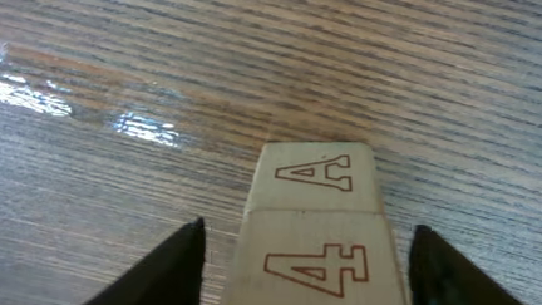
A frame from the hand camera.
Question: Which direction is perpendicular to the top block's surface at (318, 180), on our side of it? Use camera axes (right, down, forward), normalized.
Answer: x=-0.03, y=-0.87, z=-0.49

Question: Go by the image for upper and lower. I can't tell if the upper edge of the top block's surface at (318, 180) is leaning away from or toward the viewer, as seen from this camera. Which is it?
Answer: away from the viewer

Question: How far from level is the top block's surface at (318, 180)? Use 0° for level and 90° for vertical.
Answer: 89°

